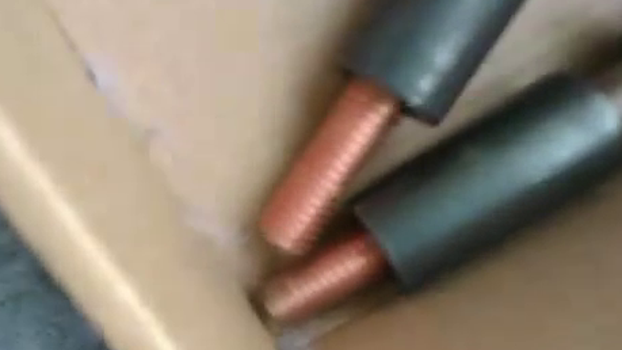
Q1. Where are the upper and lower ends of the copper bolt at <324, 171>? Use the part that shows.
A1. <378, 86> and <275, 248>

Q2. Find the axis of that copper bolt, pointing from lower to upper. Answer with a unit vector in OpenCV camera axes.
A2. (0.53, -0.85, -0.05)

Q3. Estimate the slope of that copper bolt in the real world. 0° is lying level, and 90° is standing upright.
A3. 2°

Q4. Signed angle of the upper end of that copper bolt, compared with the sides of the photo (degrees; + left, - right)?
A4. -33

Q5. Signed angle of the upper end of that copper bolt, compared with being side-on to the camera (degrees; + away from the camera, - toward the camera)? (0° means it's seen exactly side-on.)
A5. -2

